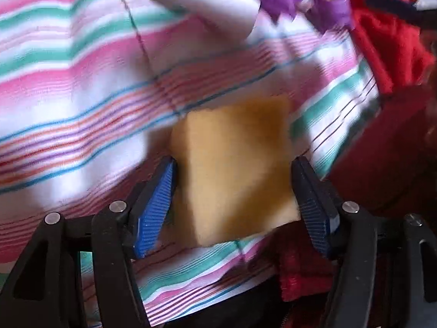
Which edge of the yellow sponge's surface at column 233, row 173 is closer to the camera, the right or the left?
left
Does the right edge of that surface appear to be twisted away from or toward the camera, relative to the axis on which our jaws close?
away
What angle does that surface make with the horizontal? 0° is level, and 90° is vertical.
12 degrees
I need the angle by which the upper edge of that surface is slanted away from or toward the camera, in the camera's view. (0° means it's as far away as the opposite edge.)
1 degree away
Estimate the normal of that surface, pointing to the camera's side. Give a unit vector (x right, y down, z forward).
(0.21, -0.05, -0.98)
